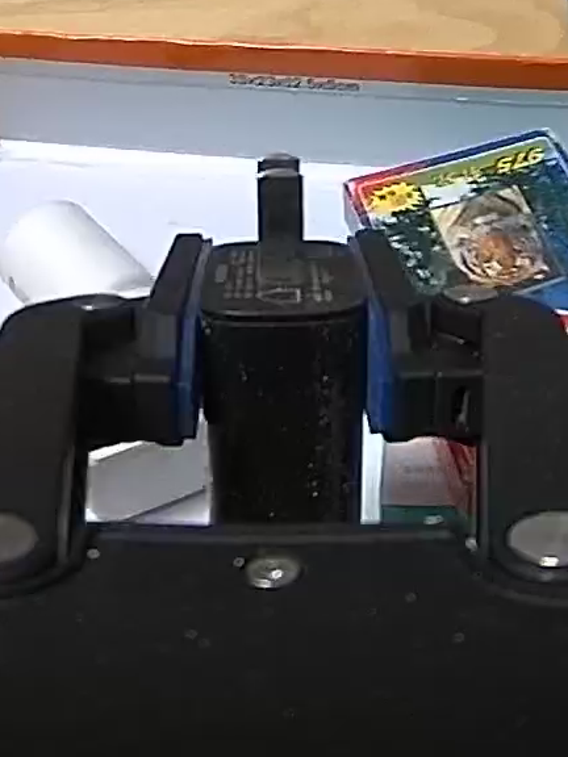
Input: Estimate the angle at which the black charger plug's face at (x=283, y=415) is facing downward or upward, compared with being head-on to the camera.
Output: 36° down.
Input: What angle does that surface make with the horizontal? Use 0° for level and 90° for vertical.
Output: 63°.
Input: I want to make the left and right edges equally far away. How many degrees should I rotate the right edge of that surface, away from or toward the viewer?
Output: Turn it 2° toward the viewer.
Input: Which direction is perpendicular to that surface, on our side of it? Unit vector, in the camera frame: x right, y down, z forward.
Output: (0.03, 0.55, -0.83)
